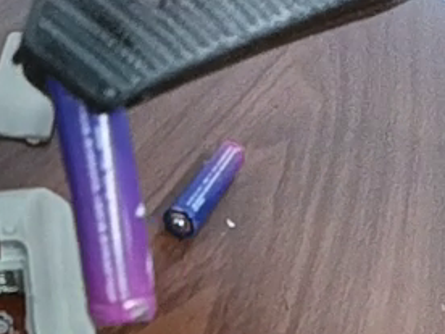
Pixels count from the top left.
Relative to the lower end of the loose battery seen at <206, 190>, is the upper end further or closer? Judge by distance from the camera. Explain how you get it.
Ends: upper <240, 145>; lower <172, 234>
Axis, lower to upper (right, down, forward): [0.40, -0.50, 0.77]
Result: further
